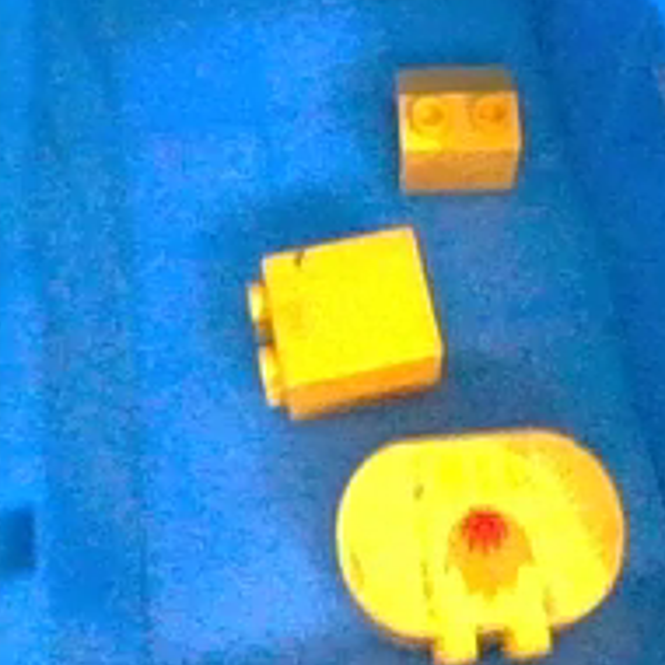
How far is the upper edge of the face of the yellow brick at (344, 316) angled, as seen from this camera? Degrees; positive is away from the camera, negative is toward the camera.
17
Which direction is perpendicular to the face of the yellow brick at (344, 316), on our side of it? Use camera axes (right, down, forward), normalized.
x=-0.04, y=-0.27, z=-0.96
